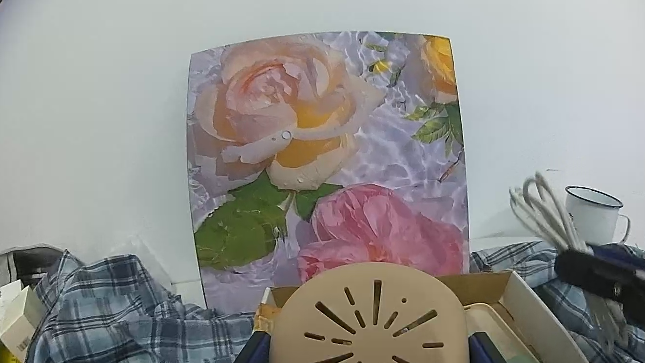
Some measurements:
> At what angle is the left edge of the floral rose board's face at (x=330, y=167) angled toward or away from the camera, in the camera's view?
Toward by 2°.
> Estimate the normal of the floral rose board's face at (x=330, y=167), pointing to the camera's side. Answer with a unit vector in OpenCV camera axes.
x=0.01, y=-0.06, z=-1.00
